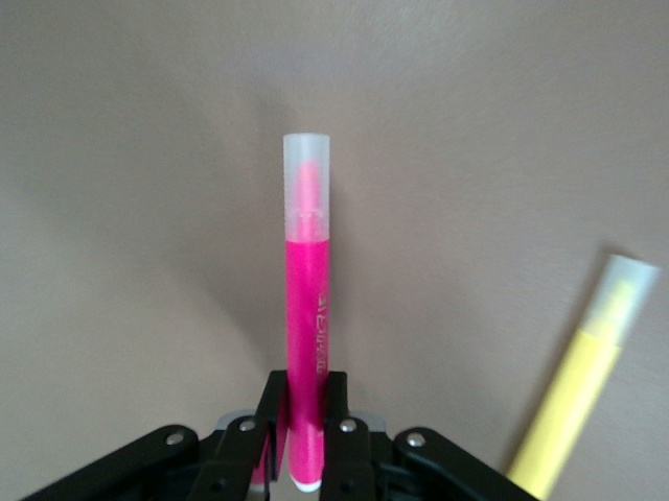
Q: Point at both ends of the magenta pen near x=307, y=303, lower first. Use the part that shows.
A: x=308, y=491 and x=307, y=133
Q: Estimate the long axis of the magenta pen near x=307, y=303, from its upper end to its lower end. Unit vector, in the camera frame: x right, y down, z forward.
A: [-0.01, 0.99, 0.16]
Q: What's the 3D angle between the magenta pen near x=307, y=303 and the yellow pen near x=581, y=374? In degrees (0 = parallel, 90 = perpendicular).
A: 17 degrees
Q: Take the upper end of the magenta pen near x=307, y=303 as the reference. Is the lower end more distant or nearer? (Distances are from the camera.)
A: more distant
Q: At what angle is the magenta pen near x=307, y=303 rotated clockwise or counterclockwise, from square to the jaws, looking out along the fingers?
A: 1 degree clockwise
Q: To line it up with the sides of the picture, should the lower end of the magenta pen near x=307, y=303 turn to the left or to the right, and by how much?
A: 0 degrees
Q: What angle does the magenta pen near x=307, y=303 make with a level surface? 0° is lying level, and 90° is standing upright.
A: 3 degrees
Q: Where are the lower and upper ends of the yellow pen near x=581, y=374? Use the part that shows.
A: x=524, y=489 and x=638, y=260
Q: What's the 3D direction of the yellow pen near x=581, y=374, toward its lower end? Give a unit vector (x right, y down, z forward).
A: [-0.29, 0.93, 0.23]
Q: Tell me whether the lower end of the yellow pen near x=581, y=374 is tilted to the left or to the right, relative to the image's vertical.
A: to the left
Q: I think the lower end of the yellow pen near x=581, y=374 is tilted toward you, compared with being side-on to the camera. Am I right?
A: no
